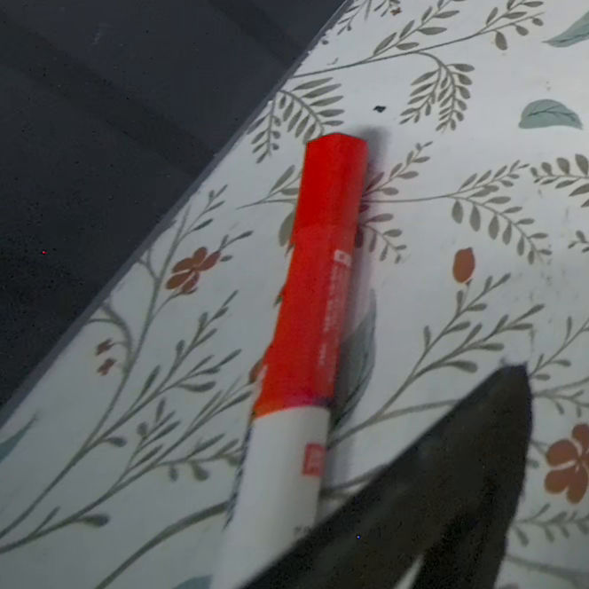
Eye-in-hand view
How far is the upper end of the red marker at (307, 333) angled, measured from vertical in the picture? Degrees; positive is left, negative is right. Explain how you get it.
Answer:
Ends: upper (343, 134); lower (263, 580)
Result: -10
